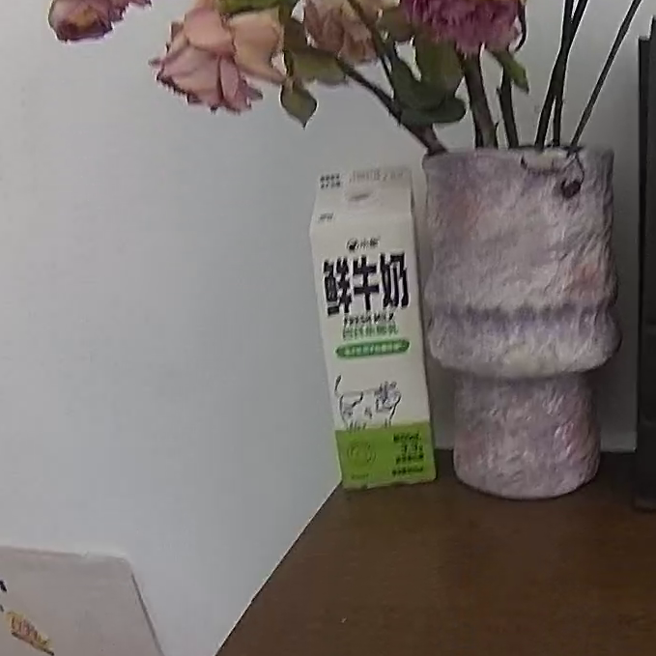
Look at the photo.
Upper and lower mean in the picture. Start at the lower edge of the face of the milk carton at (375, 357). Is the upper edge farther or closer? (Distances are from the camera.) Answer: closer
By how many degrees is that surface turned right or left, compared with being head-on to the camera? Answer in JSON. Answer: {"direction": "left", "degrees": 6}
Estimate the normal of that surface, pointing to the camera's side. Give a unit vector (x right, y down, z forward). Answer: (-0.16, 0.21, -0.97)
